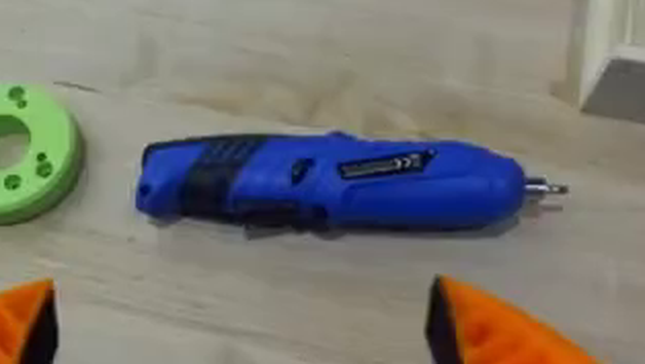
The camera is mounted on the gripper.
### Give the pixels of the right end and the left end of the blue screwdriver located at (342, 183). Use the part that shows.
(567, 192) and (136, 175)

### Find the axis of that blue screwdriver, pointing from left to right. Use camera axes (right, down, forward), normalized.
x=1.00, y=0.05, z=-0.01

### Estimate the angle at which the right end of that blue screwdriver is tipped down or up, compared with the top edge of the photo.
down by 2 degrees

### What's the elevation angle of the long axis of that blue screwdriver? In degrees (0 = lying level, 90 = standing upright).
2 degrees

